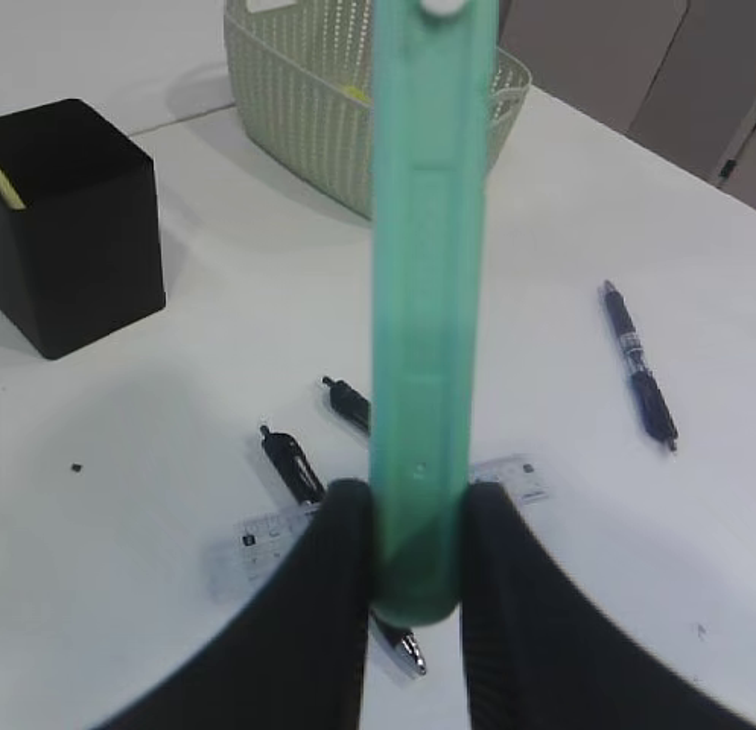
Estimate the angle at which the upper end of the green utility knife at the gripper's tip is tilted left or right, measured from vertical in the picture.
Right by 1 degree.
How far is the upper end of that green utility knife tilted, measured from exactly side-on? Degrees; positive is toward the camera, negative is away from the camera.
19
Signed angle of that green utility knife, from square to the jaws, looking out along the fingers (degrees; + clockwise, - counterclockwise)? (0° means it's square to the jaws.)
0
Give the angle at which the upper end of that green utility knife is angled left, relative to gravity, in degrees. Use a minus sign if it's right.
16
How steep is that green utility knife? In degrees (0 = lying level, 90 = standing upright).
61 degrees.
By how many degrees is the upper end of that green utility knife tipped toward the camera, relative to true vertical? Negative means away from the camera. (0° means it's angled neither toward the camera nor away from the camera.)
-26
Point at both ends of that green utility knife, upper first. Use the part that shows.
428,0 and 421,625
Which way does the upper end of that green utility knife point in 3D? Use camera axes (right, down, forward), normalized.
[-0.01, -0.94, -0.34]
